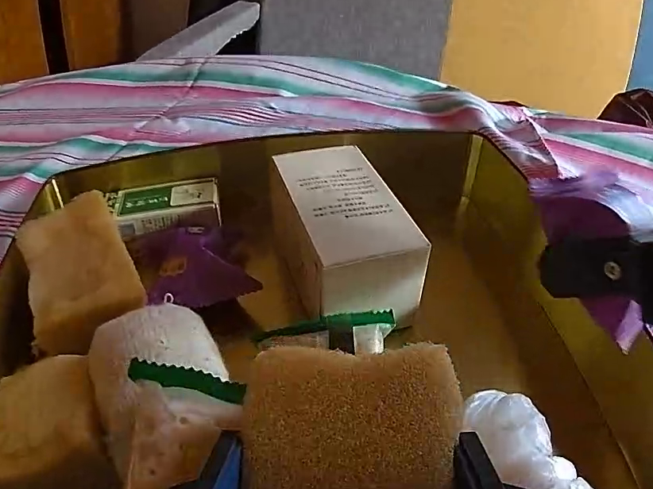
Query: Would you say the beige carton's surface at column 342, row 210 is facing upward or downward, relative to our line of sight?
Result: up
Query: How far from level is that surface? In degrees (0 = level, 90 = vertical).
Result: 1 degree
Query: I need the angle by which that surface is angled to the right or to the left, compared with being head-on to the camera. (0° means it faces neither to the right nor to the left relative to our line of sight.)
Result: 6 degrees right
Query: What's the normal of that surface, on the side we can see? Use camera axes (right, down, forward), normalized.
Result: (0.04, -0.78, -0.63)
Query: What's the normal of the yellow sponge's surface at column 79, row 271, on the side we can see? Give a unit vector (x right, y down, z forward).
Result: (0.05, -0.65, -0.76)
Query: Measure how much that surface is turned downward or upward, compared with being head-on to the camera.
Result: 40 degrees up
